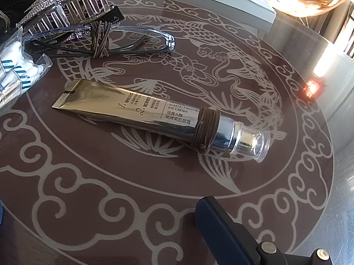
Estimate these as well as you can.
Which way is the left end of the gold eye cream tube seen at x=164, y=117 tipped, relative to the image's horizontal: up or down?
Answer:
Up.
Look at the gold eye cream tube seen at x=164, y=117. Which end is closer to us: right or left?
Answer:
The right end.
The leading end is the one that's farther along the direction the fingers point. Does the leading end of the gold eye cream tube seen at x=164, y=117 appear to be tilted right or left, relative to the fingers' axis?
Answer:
Left.
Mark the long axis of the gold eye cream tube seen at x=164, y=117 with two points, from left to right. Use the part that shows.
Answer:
x=57, y=88 and x=267, y=150
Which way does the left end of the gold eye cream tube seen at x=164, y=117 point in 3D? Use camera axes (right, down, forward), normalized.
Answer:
x=-0.95, y=-0.29, z=0.09
